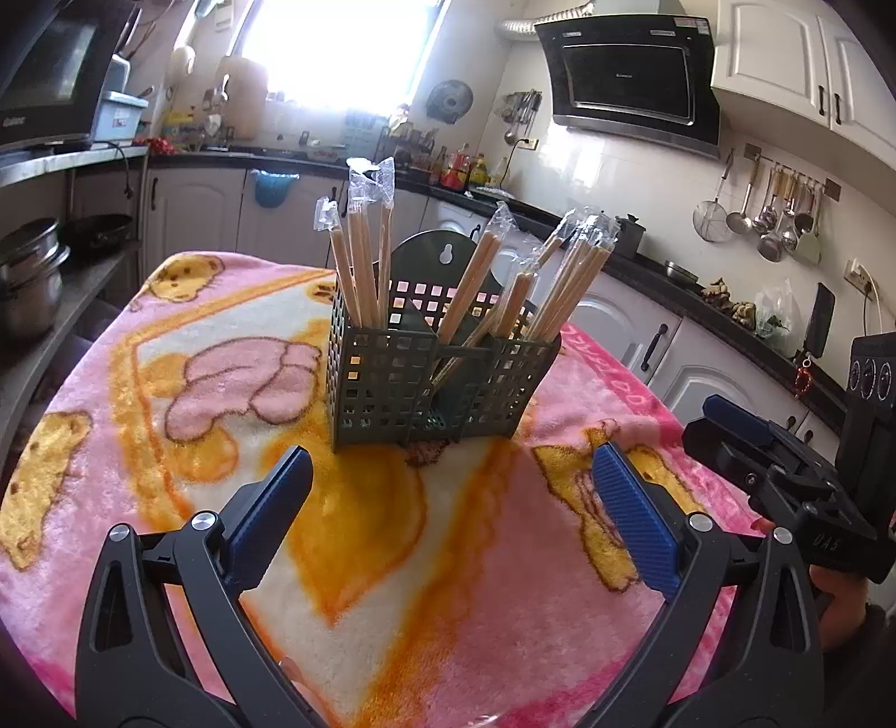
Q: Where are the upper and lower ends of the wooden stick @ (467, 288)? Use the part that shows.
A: (494, 234) and (440, 343)
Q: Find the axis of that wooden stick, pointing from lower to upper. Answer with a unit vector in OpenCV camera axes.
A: x=0.31, y=-0.56, z=-0.77
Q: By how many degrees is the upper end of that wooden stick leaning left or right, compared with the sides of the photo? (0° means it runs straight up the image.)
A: 27 degrees right
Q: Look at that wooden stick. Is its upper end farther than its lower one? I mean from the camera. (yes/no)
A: no
